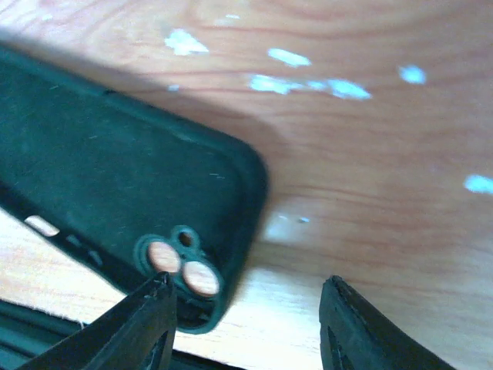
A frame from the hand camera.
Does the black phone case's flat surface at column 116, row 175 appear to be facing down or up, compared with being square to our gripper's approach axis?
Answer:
up
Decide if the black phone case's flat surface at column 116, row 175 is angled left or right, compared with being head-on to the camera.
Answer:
left
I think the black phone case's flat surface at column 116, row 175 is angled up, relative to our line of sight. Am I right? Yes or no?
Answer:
no
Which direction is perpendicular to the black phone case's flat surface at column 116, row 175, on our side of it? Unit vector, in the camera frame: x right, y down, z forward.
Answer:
(-0.41, 0.29, -0.87)
